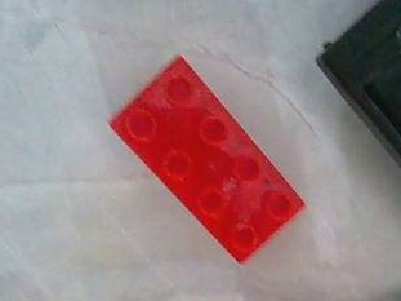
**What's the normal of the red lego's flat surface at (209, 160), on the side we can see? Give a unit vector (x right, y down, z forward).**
(0.00, 0.02, -1.00)

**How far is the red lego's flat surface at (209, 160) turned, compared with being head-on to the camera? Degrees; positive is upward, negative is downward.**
-2

